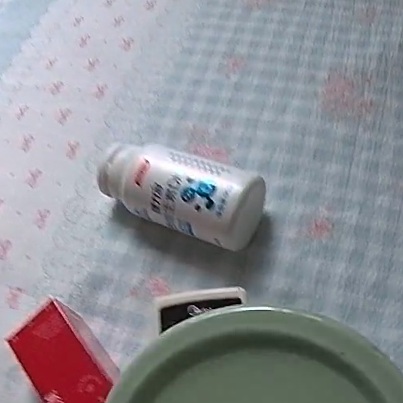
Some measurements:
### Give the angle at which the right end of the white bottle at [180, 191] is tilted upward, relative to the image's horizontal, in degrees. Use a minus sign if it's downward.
-19

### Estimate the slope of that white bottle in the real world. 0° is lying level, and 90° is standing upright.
3°

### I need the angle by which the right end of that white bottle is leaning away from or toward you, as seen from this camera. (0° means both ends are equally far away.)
Toward by 29°

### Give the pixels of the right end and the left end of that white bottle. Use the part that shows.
[260, 220] and [99, 164]

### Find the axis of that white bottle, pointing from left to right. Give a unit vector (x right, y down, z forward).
x=0.85, y=0.31, z=-0.42

